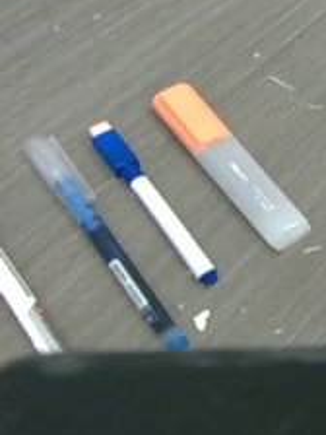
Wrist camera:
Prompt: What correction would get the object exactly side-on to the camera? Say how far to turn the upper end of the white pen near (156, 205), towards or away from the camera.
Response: turn it 24° towards the camera

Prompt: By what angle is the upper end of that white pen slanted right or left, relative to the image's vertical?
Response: 37° left

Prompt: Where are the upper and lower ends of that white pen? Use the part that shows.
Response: (95, 124) and (214, 283)

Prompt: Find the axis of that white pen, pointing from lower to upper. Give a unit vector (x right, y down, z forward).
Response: (-0.51, -0.77, 0.40)

